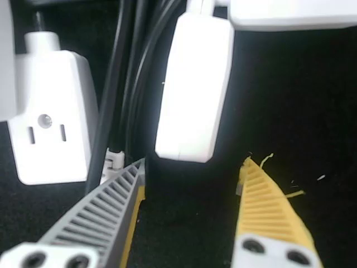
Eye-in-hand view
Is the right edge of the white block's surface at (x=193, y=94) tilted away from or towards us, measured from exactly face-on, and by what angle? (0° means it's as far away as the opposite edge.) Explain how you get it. Normal (right, down, forward): (0.00, 0.17, -0.99)
Result: 3 degrees away
